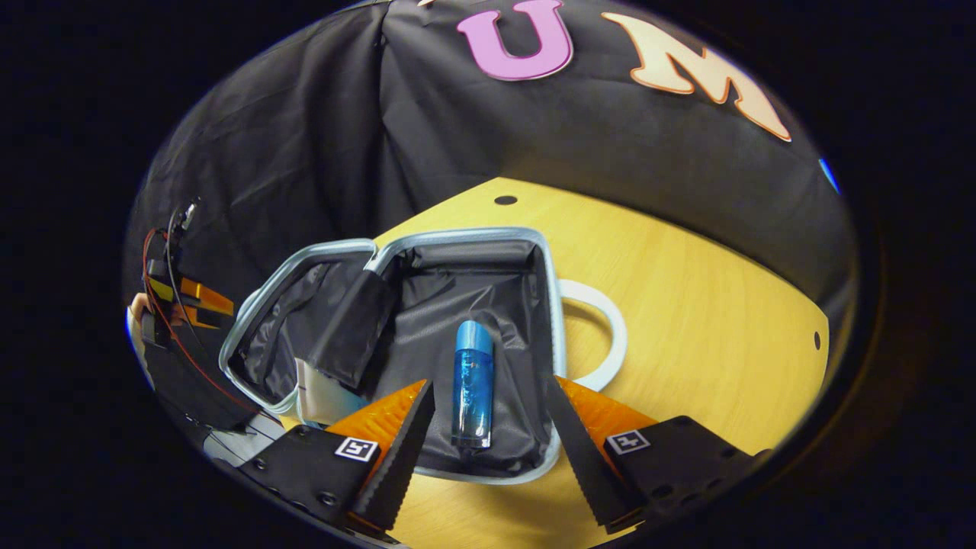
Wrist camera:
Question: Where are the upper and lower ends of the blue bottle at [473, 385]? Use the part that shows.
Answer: [476, 320] and [471, 448]

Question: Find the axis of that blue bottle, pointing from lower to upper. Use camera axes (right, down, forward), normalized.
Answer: [0.01, -0.74, 0.67]

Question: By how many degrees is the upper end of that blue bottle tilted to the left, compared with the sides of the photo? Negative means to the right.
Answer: -2

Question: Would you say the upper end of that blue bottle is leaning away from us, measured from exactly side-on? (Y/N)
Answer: Y

